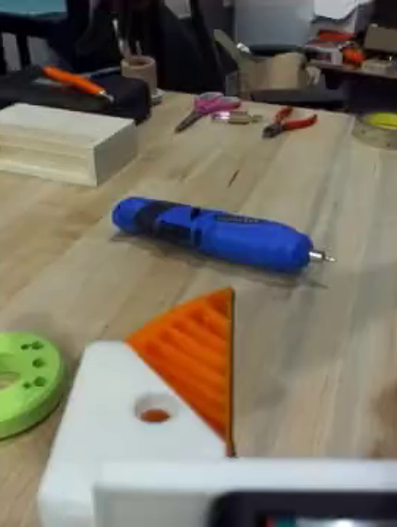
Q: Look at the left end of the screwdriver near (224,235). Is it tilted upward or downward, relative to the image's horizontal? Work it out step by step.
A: Ends: left (114,207); right (333,263)
Result: Upward.
